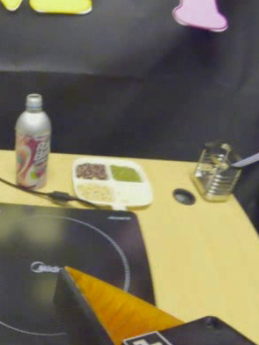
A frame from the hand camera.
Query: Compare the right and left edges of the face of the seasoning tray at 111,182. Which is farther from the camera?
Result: The right edge
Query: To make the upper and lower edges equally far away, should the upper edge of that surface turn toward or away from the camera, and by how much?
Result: Turn it toward the camera by 54 deg
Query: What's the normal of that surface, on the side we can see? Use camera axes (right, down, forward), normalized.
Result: (0.17, -0.82, -0.55)
